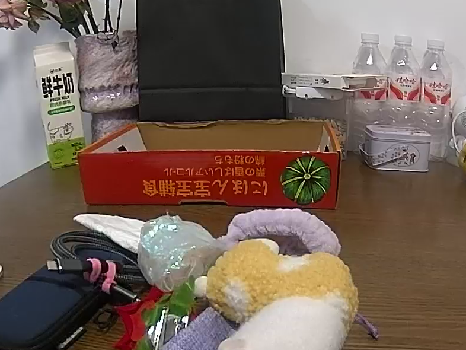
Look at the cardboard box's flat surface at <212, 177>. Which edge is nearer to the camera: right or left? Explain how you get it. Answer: Normal (right, down, forward): (-0.13, 0.32, -0.94)
Result: The right edge
